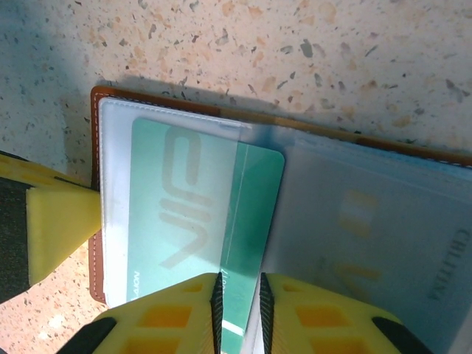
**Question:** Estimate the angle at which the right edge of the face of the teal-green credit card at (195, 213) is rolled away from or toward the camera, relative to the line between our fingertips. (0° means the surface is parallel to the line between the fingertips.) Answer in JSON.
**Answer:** {"direction": "toward", "degrees": 20}

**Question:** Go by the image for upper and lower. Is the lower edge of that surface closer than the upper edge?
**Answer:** No

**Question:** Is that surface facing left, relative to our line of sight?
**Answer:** Yes

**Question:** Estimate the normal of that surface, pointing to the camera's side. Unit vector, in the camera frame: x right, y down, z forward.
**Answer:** x=-0.36, y=0.24, z=-0.90

